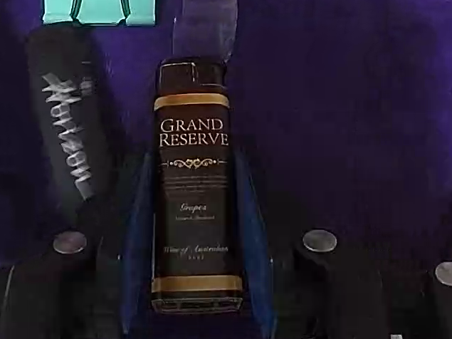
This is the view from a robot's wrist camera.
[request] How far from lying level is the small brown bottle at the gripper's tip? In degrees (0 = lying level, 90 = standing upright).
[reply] 5 degrees
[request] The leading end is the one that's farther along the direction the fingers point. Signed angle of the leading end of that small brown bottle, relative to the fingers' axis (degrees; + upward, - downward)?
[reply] 41
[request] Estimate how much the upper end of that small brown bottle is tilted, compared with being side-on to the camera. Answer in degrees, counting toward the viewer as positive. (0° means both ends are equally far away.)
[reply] -17
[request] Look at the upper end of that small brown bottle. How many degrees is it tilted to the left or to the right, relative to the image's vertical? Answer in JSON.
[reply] {"direction": "left", "degrees": 3}
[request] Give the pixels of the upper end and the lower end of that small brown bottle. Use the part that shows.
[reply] (188, 58) and (202, 313)
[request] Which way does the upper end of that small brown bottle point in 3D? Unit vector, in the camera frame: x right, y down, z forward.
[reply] [-0.08, -0.95, 0.30]
